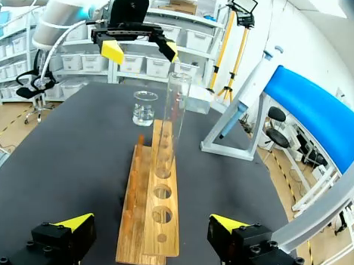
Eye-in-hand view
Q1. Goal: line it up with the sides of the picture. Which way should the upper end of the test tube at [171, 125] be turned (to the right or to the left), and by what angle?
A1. turn it to the left by 12 deg

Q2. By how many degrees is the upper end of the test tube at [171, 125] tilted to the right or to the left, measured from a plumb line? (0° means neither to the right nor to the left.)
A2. to the left by 1 deg

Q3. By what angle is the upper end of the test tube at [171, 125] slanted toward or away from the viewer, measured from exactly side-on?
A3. toward the viewer by 35 deg

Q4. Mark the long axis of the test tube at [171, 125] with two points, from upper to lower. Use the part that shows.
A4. [182, 73] and [160, 178]

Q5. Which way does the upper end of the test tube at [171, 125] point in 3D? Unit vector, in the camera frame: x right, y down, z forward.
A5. (0.20, -0.82, -0.54)

